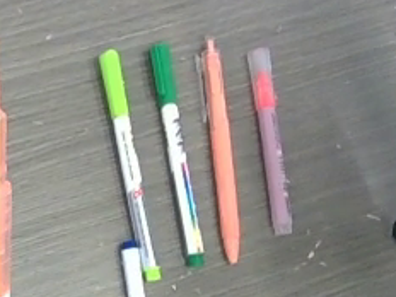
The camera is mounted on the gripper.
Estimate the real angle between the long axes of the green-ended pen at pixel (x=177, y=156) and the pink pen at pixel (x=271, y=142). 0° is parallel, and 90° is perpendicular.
4 degrees

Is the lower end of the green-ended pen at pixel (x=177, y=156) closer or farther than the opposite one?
closer

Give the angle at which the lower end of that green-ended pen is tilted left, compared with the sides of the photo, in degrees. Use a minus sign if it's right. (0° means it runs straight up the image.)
-10

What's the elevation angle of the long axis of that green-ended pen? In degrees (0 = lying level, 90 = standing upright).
0 degrees

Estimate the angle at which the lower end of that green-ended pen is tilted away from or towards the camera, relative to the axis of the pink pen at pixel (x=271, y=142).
2 degrees away

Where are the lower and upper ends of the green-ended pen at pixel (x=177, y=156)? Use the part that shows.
(x=196, y=266) and (x=157, y=43)

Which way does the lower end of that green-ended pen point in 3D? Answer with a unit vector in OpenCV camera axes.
x=0.18, y=0.95, z=-0.24

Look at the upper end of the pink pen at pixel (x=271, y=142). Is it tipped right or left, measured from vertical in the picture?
left

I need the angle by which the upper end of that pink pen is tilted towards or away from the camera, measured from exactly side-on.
16 degrees away

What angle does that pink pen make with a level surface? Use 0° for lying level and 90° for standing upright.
1 degree

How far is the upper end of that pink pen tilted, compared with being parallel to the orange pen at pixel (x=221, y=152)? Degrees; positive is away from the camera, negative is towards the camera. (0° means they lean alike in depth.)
0

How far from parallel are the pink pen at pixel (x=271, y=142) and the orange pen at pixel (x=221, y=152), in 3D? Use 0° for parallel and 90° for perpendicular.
1 degree

